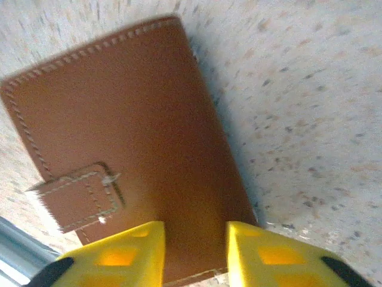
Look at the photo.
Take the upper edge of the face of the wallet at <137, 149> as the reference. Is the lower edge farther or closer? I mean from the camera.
farther
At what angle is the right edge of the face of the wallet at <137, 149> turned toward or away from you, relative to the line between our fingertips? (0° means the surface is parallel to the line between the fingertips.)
5 degrees away
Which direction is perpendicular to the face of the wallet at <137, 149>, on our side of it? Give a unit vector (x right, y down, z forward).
x=0.07, y=0.11, z=-0.99
